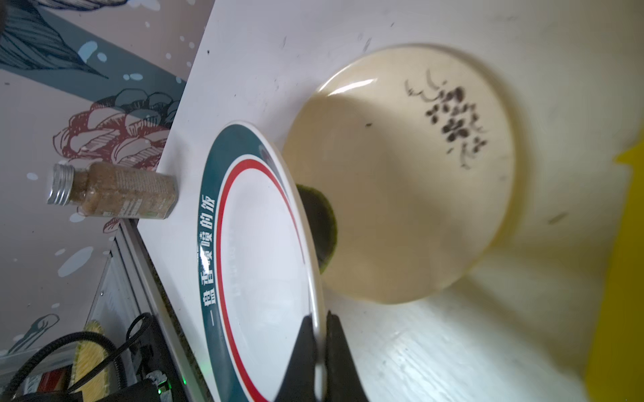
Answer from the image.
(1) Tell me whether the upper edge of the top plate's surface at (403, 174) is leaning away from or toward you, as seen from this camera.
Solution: away
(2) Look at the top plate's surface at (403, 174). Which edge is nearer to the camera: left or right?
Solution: right
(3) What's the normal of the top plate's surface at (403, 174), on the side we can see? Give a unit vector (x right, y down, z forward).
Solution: [-0.57, -0.10, -0.81]
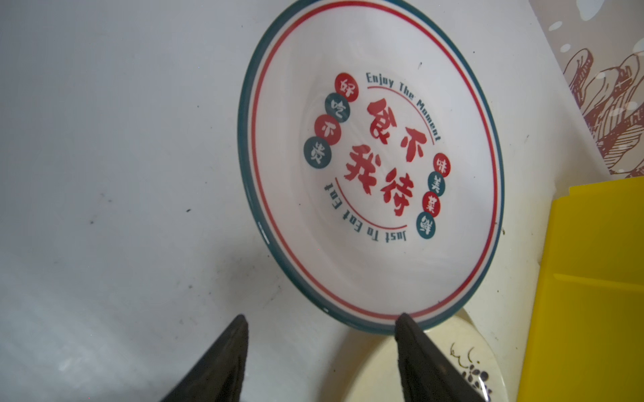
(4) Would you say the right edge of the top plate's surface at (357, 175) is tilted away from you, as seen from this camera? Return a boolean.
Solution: true
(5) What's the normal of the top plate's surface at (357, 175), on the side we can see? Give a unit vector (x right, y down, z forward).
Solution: [0.40, -0.10, -0.91]
